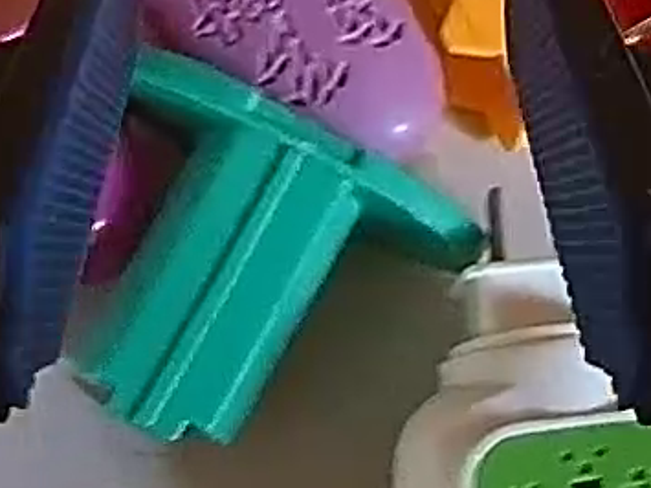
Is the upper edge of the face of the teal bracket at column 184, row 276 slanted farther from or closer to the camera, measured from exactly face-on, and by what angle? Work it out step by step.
Normal (right, down, forward): x=0.13, y=-0.15, z=-0.98
Result: Farther by 7 deg
